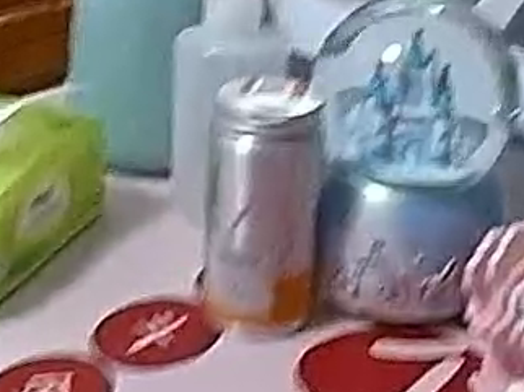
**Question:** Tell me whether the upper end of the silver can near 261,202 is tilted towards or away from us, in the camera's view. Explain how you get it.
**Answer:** Ends: upper 269,76; lower 255,329
Axis, lower to upper (right, down, forward): x=0.05, y=-0.94, z=-0.34
Result: towards

